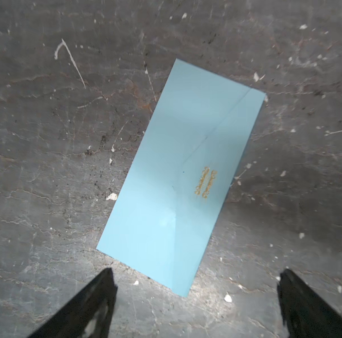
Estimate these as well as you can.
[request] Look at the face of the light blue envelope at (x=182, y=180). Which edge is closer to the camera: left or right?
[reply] the right edge
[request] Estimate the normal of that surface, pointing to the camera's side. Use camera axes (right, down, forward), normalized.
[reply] (-0.23, -0.09, -0.97)
